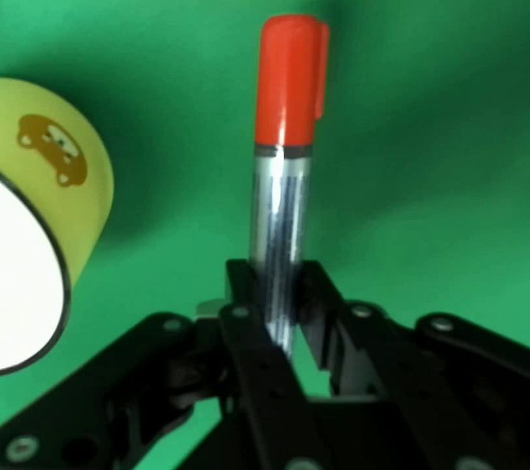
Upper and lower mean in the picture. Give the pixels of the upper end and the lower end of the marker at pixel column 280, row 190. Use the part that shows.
column 293, row 15 and column 268, row 352
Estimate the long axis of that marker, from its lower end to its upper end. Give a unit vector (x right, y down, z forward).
[0.06, -0.96, -0.27]
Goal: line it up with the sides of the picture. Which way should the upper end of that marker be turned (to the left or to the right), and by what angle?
turn it 4 degrees to the left
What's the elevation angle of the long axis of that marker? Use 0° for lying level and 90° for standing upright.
15 degrees
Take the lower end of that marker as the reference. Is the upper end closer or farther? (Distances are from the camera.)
closer
